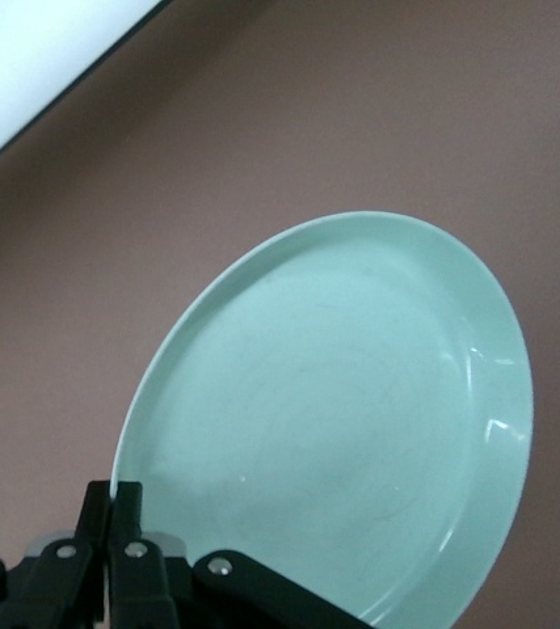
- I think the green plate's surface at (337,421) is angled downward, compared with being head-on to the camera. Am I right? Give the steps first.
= Normal (right, down, forward): [0.47, 0.12, -0.87]
Result: yes
